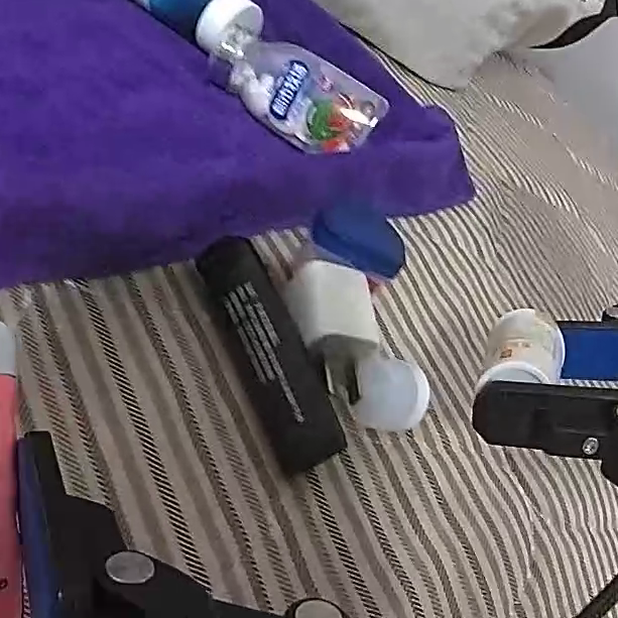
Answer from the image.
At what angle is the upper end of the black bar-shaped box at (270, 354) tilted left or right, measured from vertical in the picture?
Left by 23 degrees
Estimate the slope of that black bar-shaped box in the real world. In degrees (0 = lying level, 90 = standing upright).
1 degree
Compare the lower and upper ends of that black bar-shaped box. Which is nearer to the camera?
The lower end
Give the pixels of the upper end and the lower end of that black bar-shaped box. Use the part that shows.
(219, 242) and (315, 468)
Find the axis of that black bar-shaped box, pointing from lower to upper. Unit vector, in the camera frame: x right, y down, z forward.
[-0.43, -0.83, 0.35]
